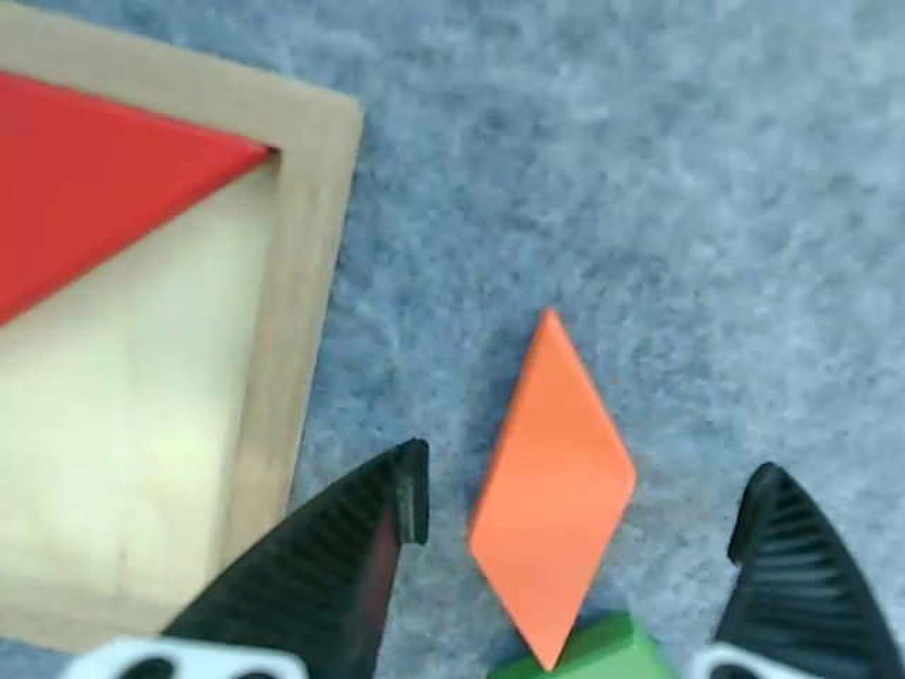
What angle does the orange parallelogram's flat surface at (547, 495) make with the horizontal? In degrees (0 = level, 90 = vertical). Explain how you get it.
Normal (right, down, forward): (-0.05, 0.31, -0.95)
Up: (-0.04, 0.30, -0.95)
Result: 0 deg.
